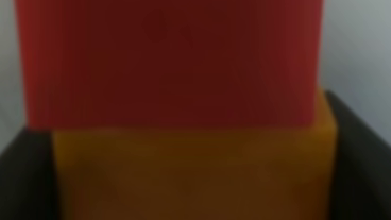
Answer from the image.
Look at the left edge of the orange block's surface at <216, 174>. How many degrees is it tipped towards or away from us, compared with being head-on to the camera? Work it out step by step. Normal (right, down, forward): x=0.07, y=0.55, z=-0.83
Result: Towards by 7 deg
